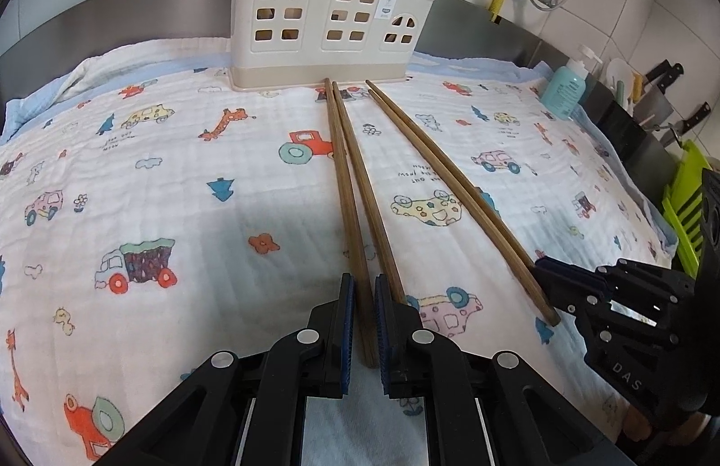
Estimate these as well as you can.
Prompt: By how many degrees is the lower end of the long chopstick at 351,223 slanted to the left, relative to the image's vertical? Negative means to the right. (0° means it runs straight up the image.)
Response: -9

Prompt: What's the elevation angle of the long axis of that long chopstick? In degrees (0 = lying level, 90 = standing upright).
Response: 1 degree

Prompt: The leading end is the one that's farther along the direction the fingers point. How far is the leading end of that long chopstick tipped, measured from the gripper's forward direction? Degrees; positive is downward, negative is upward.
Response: -39

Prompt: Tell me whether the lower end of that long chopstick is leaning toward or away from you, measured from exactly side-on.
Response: toward me

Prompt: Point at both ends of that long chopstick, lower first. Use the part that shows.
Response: 376,367 and 328,78

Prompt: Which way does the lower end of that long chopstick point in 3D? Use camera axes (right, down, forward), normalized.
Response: (0.16, 0.84, -0.51)

